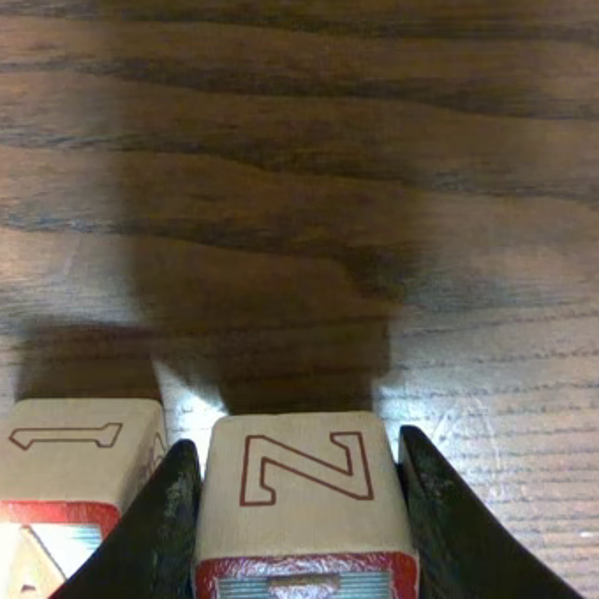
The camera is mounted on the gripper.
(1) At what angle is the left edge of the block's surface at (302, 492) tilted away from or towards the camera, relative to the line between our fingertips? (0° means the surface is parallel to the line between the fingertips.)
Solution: 0°
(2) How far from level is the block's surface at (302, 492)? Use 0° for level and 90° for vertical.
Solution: 78°
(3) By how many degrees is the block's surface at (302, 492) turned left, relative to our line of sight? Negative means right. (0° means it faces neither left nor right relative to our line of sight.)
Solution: -2
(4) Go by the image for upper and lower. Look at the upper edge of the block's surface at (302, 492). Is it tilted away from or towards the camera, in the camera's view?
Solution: away from the camera
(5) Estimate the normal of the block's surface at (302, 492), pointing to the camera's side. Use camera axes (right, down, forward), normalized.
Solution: x=0.02, y=-0.85, z=-0.52
